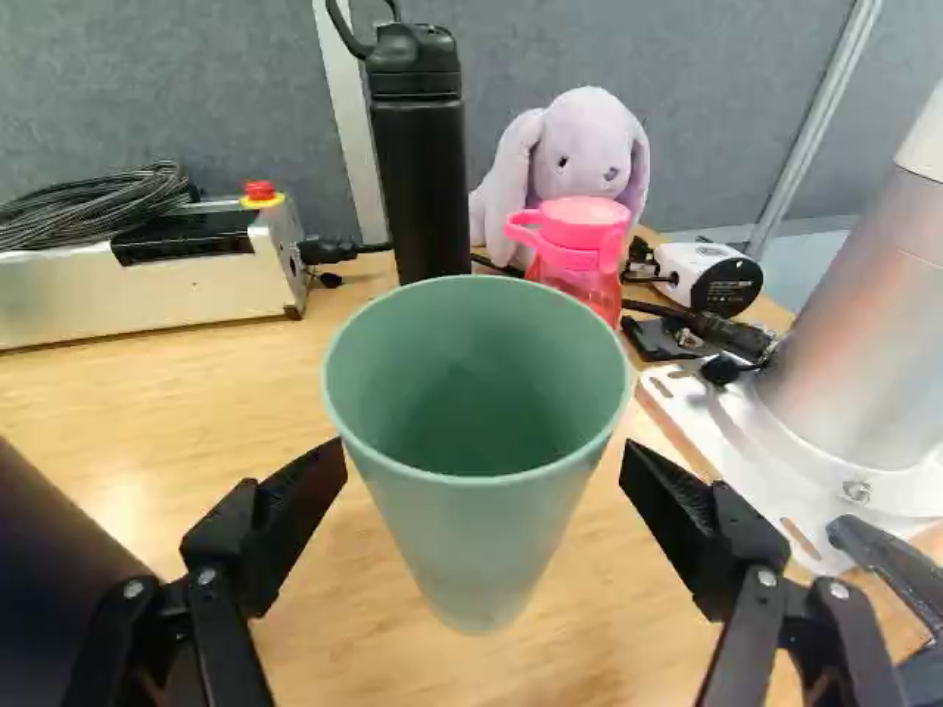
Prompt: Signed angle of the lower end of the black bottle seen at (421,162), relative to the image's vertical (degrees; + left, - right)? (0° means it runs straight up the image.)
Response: -5

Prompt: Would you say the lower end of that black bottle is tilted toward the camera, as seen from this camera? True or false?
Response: False.

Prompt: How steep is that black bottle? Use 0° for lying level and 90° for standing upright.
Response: 88 degrees.

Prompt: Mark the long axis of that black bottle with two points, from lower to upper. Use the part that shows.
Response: (433,281) and (406,1)

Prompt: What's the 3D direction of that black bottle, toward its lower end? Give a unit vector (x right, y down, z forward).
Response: (0.02, 0.79, 0.62)

